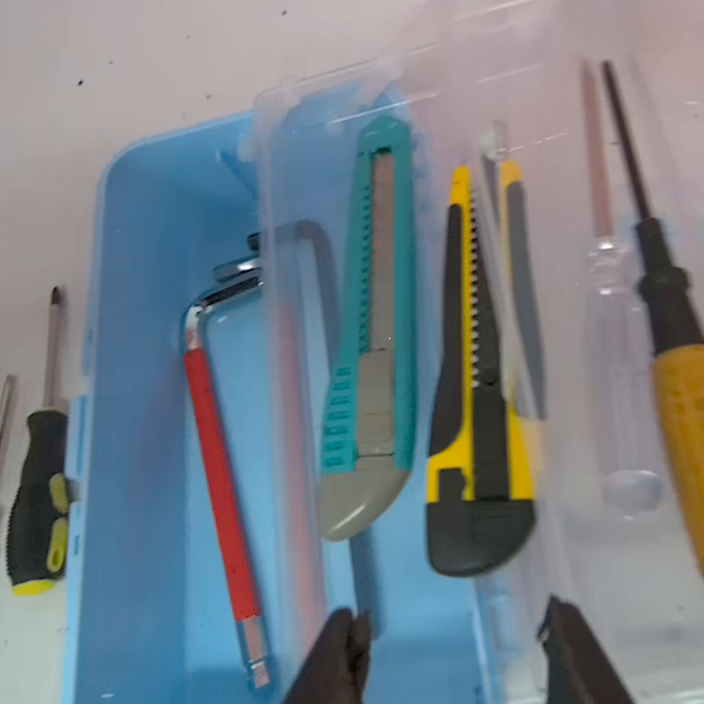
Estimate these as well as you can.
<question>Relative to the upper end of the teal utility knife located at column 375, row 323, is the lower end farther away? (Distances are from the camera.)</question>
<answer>no</answer>
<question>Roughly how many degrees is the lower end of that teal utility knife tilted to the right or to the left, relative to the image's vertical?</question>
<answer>3 degrees left</answer>
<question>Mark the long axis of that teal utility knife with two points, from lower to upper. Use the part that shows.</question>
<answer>column 362, row 541 and column 387, row 114</answer>
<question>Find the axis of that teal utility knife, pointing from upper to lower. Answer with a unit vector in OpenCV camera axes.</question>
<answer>(-0.07, 0.93, -0.37)</answer>
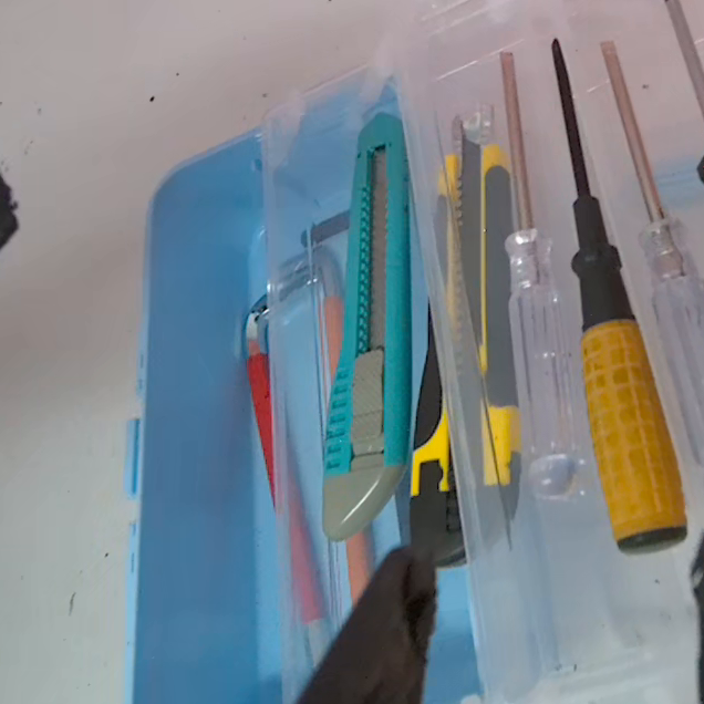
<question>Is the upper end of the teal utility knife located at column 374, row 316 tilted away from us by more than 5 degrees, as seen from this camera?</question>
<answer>yes</answer>
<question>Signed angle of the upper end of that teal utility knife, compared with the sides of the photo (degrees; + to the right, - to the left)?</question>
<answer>3</answer>
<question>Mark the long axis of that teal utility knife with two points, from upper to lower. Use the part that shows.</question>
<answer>column 385, row 114 and column 362, row 540</answer>
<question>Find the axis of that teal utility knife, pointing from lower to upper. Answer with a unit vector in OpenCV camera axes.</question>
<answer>(0.04, -0.94, 0.33)</answer>
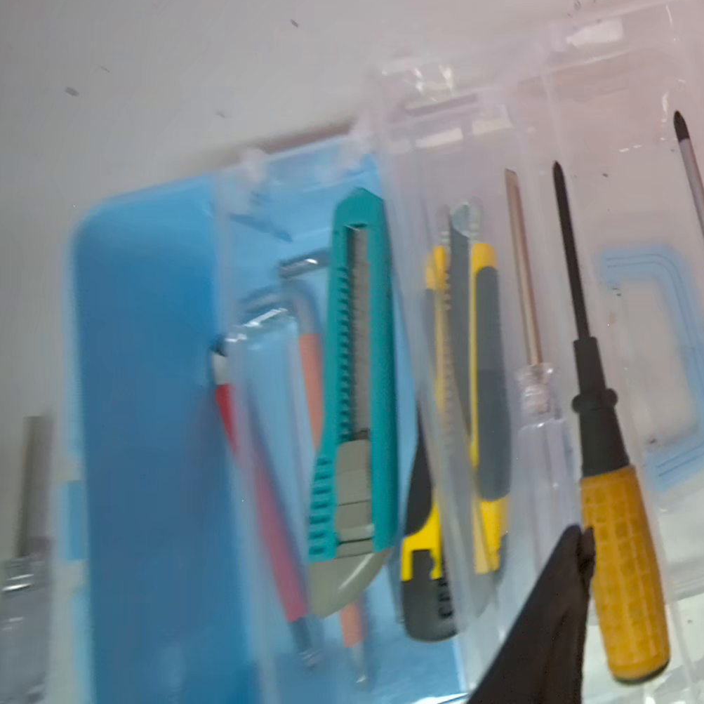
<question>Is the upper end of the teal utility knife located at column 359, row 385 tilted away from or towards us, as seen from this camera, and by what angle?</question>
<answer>8 degrees away</answer>
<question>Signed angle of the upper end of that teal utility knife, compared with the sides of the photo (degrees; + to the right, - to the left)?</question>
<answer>1</answer>
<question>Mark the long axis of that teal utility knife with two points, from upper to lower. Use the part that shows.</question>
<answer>column 361, row 189 and column 356, row 607</answer>
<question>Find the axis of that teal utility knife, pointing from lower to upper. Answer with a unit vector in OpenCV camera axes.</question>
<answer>(-0.02, -0.98, 0.18)</answer>
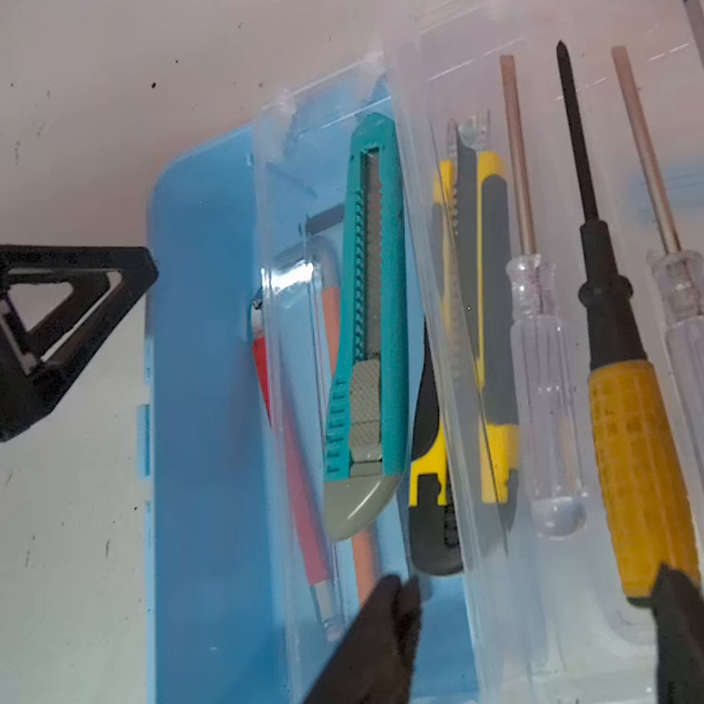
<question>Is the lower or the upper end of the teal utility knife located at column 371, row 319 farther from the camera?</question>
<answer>upper</answer>
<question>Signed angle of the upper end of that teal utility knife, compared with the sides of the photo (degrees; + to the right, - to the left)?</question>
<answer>2</answer>
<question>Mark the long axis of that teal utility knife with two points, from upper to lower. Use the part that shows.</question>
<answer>column 380, row 114 and column 362, row 539</answer>
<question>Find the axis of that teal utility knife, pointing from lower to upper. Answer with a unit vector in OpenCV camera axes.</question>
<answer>(0.03, -0.97, 0.23)</answer>
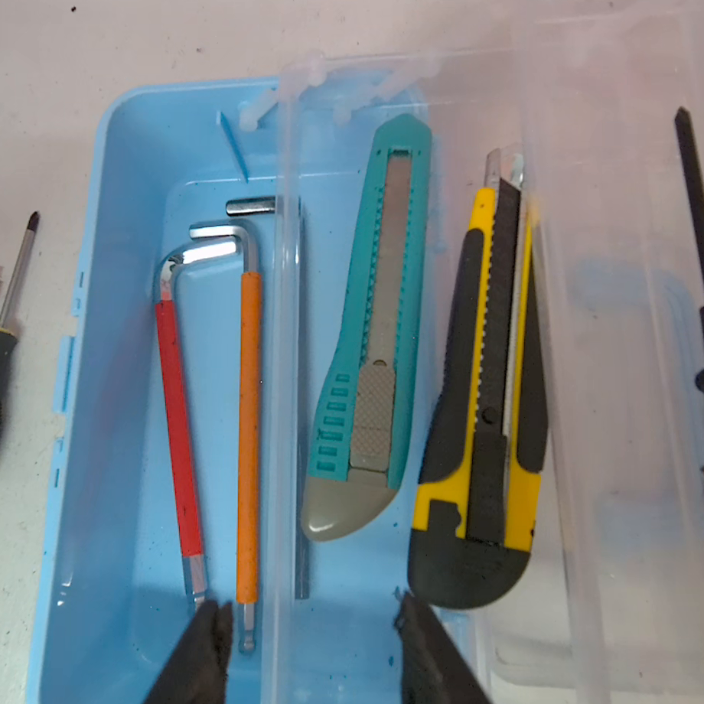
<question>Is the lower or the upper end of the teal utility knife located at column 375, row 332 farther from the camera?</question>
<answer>upper</answer>
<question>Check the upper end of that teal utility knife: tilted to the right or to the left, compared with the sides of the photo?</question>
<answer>right</answer>
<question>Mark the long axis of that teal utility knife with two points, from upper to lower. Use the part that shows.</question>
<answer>column 407, row 114 and column 342, row 547</answer>
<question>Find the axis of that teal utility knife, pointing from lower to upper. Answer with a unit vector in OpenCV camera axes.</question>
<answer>(0.16, -0.94, 0.28)</answer>
